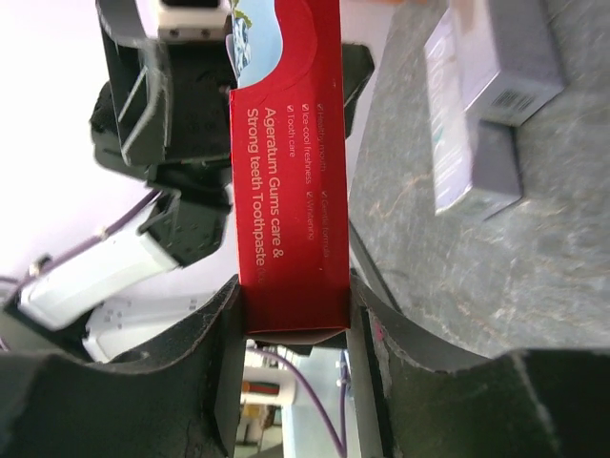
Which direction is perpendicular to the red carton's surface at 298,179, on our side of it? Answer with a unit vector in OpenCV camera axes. [0.00, 0.03, -1.00]
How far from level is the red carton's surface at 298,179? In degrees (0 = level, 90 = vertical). 80 degrees.
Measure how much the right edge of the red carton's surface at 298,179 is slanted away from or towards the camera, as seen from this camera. Towards the camera by 1 degree.
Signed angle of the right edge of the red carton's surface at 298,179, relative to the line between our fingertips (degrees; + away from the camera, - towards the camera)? -1
